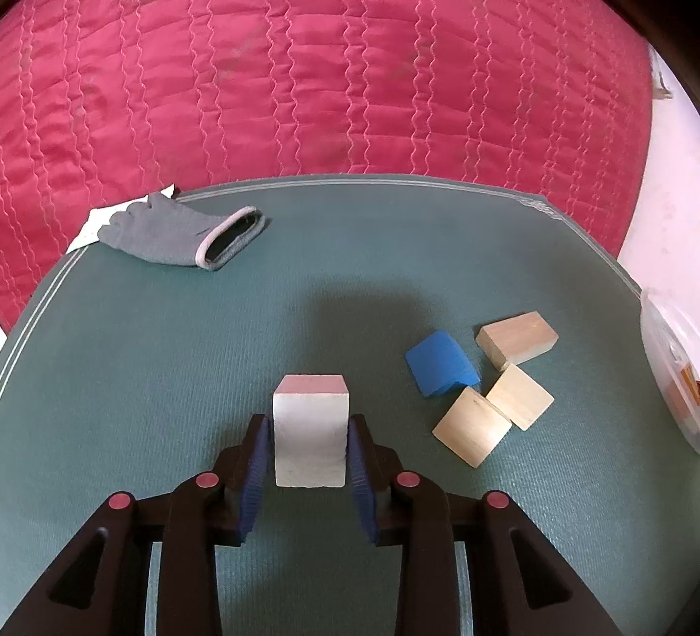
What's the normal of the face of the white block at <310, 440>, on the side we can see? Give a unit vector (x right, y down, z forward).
x=0.08, y=-0.07, z=-0.99

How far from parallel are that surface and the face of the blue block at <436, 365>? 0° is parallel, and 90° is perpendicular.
46°

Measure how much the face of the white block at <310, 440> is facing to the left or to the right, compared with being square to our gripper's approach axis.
Left by 4°

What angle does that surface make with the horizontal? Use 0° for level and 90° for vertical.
42°

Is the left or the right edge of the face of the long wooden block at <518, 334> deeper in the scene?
Right

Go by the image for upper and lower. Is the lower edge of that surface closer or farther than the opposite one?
Closer

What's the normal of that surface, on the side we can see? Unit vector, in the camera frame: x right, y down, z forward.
x=0.08, y=-0.64, z=-0.76

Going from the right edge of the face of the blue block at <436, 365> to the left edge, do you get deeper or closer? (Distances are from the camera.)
Deeper

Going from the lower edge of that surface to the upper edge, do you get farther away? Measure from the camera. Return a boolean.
True

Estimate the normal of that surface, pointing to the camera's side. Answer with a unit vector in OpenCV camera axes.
x=-0.58, y=-0.40, z=-0.71

